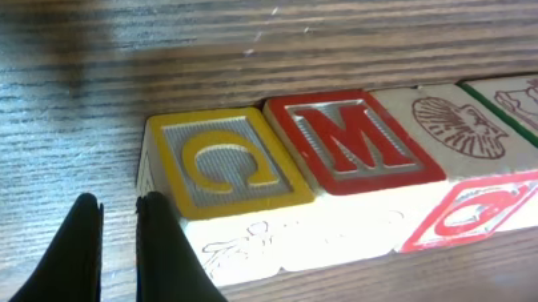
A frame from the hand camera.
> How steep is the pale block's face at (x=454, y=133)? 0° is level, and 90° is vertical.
90°.
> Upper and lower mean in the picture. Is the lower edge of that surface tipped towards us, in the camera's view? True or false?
True.
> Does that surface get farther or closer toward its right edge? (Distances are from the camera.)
Farther.
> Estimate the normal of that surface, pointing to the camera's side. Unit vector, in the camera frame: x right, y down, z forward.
(0.29, -0.66, -0.70)
